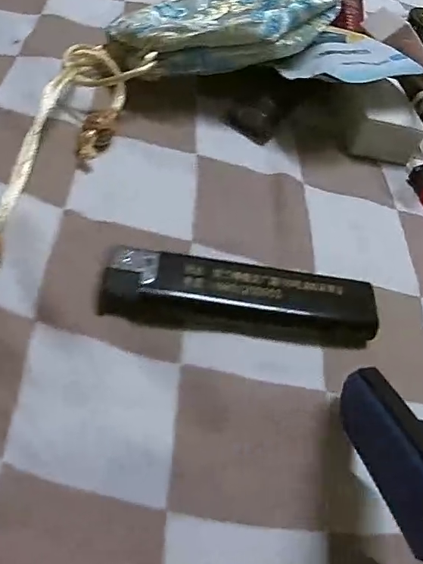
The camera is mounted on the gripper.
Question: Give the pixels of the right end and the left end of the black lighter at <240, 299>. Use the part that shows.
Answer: <379, 319> and <99, 277>

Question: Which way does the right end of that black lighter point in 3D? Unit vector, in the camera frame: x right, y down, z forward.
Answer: x=0.98, y=0.16, z=0.15

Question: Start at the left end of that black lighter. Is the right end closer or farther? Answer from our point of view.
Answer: Farther.

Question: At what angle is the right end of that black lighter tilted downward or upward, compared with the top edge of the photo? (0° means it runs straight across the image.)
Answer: 9° down.

